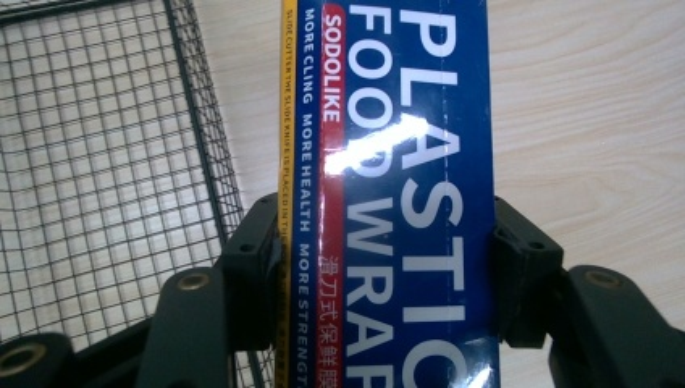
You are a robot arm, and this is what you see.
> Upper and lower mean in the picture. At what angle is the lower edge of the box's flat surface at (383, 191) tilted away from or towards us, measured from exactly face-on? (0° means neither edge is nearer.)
towards us by 9°
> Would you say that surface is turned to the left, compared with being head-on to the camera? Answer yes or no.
no
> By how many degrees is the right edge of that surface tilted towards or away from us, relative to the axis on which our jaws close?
away from us by 7°
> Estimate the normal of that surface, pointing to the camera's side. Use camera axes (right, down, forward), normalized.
[0.12, -0.15, -0.98]
